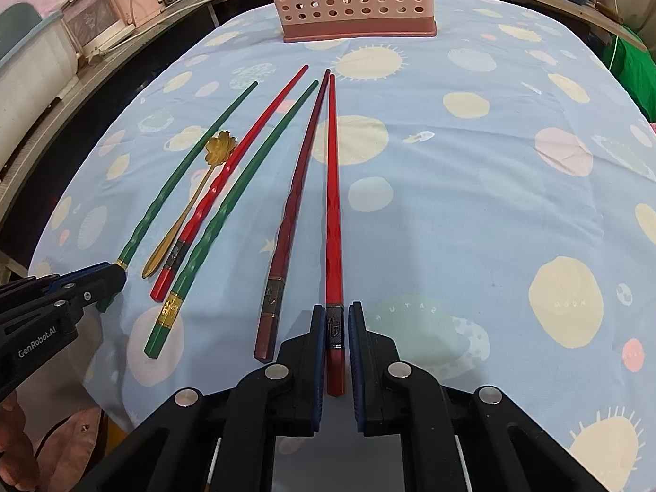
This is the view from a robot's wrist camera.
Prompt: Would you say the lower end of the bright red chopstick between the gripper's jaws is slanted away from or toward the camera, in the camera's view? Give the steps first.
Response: Ends: lower (x=336, y=396); upper (x=331, y=74)
Axis, upper to lower (right, down, forward): (0.00, 0.85, -0.52)
Result: toward

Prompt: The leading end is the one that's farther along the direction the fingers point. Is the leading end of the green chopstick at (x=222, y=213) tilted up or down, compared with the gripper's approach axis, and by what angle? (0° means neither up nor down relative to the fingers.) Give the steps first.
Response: Ends: upper (x=317, y=80); lower (x=149, y=357)
Axis, lower to upper (right, down, forward): (0.36, -0.84, 0.39)
Fingers: (0.03, -0.27, 0.96)
Result: 49 degrees up

